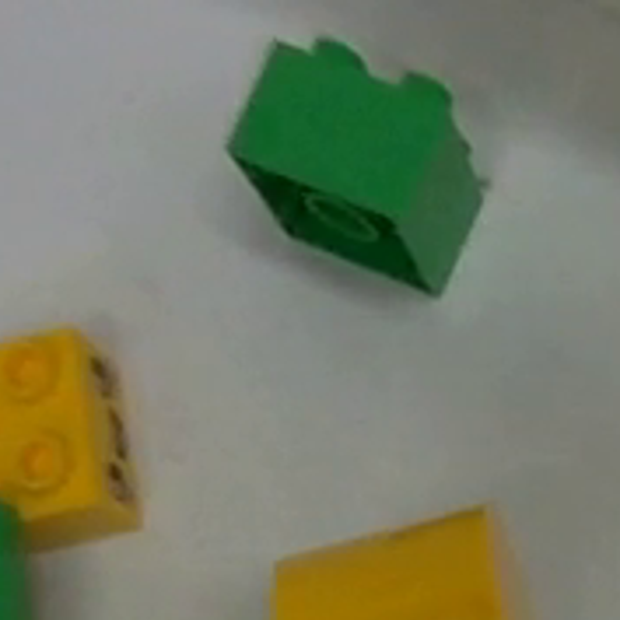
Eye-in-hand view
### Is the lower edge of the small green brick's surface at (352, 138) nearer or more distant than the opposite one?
nearer

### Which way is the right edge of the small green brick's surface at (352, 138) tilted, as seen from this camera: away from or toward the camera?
toward the camera

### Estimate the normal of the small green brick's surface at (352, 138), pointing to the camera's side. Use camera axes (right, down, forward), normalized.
x=-0.28, y=-0.34, z=-0.90

